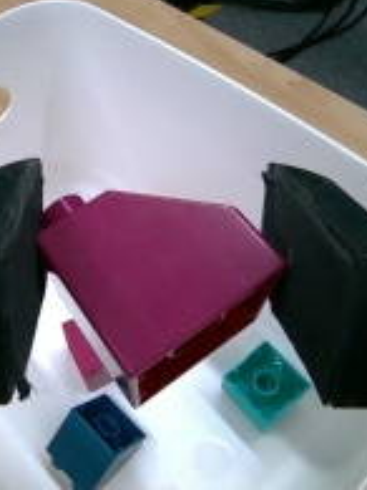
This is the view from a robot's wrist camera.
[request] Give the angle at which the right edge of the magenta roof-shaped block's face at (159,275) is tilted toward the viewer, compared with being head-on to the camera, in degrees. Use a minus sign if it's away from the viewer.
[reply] -1
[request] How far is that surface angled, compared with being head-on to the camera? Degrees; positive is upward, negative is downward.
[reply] 30
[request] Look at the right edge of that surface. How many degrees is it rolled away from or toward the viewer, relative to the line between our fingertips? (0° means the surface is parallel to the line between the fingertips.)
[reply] toward by 4 degrees
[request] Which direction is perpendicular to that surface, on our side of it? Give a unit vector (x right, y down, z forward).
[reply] x=0.04, y=-0.55, z=-0.83
